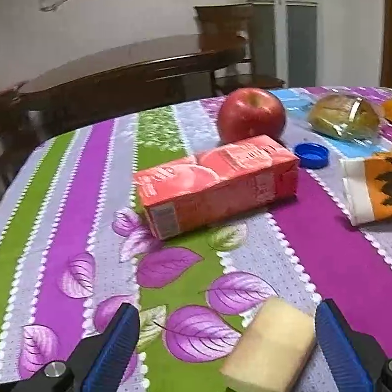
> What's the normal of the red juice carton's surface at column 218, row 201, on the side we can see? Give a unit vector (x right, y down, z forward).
[0.31, 0.43, -0.85]
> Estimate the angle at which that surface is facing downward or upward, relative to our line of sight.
Downward by 28 degrees
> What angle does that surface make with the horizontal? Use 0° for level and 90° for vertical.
86 degrees
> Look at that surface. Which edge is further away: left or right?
The right edge
